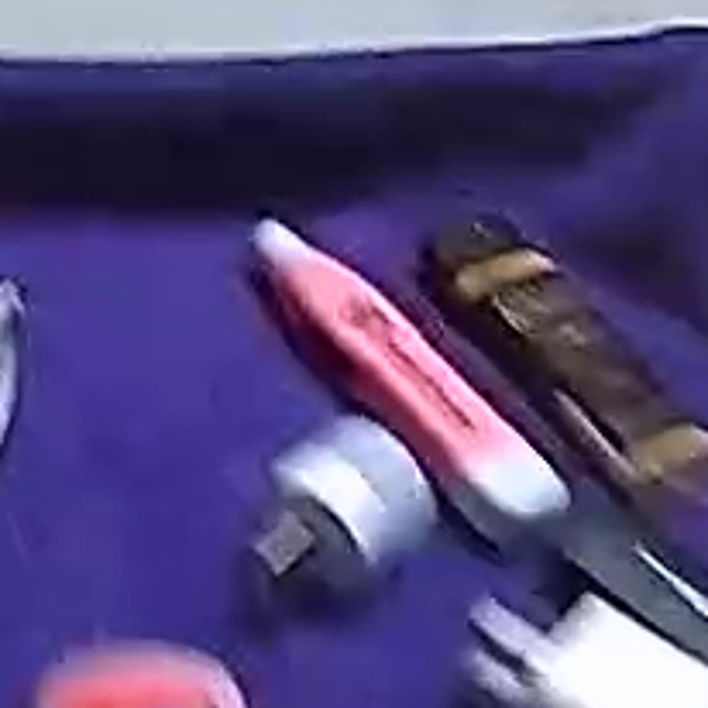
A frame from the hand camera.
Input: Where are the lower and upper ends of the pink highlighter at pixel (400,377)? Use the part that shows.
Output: (545,529) and (253,227)
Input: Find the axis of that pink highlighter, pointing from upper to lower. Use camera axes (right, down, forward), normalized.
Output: [0.56, 0.59, -0.58]
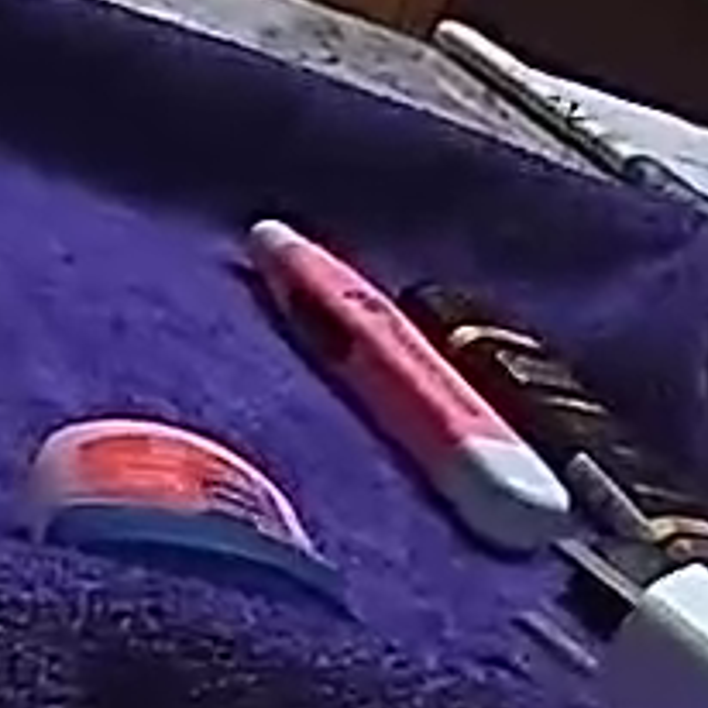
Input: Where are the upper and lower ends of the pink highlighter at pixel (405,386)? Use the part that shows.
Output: (250,230) and (554,548)
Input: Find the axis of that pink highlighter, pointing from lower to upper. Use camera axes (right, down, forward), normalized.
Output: [-0.48, -0.51, 0.71]
